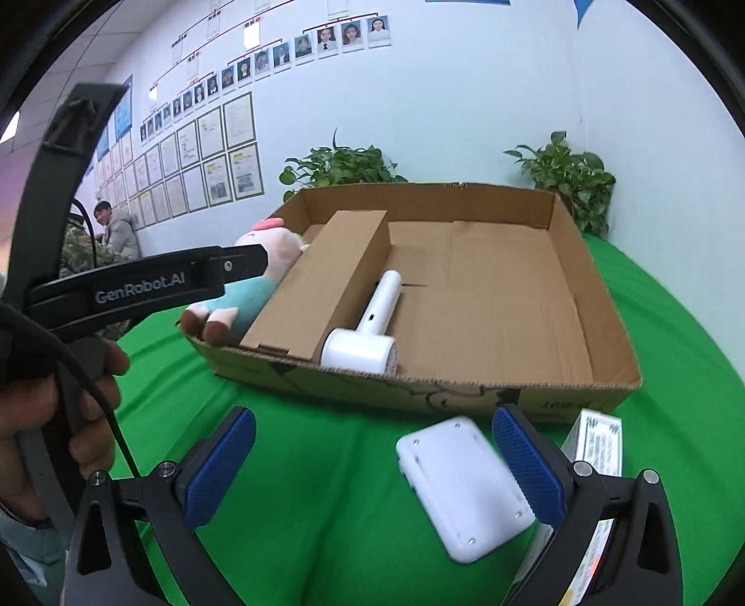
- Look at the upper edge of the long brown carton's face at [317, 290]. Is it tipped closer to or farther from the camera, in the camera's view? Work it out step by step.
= Normal (right, down, forward): x=-0.10, y=-0.72, z=-0.68
Result: farther from the camera
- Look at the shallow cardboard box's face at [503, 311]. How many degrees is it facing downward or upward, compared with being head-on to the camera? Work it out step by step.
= Normal (right, down, forward): x=-0.16, y=-0.71, z=-0.68
Result: 45 degrees upward
